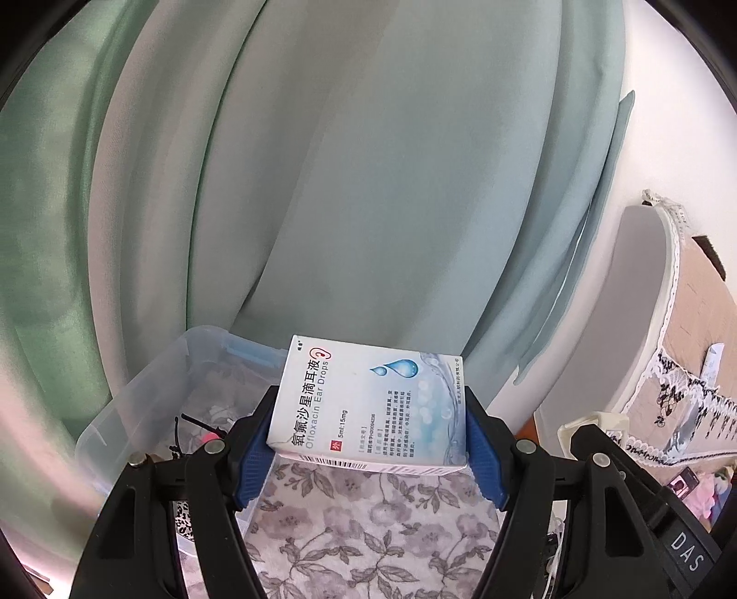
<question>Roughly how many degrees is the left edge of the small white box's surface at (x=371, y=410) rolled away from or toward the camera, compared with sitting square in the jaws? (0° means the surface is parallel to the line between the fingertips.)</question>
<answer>toward by 3°</answer>
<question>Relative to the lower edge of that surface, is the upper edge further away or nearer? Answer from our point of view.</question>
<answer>further away</answer>
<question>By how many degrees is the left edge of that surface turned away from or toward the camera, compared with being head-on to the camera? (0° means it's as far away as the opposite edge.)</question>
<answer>toward by 6°</answer>
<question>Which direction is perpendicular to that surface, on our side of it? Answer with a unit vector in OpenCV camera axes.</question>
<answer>x=0.08, y=-0.60, z=-0.80</answer>
